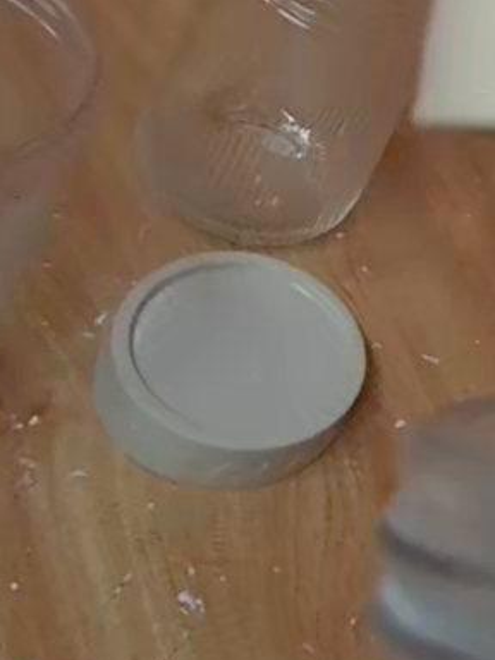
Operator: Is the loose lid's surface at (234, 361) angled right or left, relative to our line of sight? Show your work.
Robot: Normal (right, down, forward): [0.27, -0.60, -0.76]
Result: right
